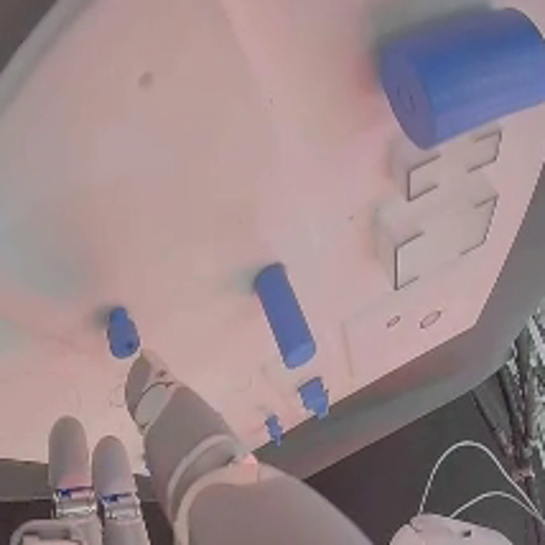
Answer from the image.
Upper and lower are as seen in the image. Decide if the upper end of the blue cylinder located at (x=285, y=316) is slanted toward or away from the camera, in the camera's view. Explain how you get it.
Ends: upper (x=264, y=269); lower (x=304, y=363)
Axis, lower to upper (right, down, forward): (-0.39, -0.69, 0.61)
Result: away

